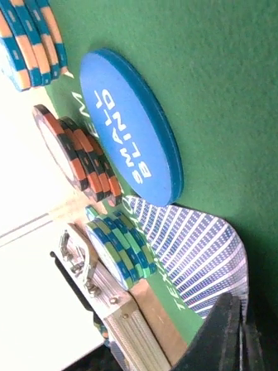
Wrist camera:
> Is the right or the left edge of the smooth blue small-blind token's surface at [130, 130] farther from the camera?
the left edge
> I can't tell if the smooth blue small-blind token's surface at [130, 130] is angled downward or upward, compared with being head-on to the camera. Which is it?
downward
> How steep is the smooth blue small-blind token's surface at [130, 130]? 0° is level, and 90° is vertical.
1 degree
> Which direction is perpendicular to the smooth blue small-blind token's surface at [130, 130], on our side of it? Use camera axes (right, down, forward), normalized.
(-0.84, 0.44, -0.32)
